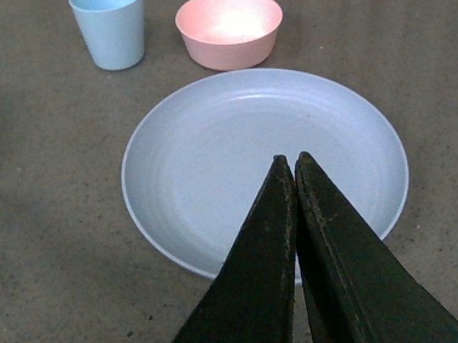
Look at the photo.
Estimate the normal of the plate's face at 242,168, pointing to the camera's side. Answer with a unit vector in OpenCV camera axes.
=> (-0.02, -0.67, -0.74)
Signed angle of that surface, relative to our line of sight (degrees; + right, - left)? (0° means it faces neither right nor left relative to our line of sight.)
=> 0
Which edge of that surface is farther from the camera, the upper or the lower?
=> Upper.
